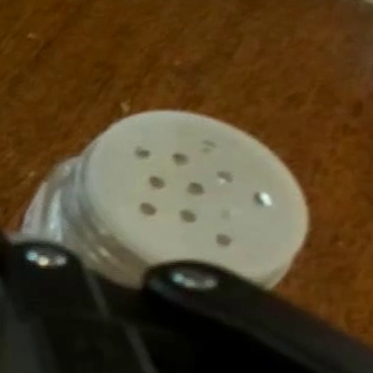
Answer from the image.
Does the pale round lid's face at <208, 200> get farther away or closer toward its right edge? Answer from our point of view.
Farther away.
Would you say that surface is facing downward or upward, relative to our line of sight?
Up.
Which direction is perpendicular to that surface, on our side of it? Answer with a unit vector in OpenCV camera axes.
x=0.39, y=-0.52, z=-0.76
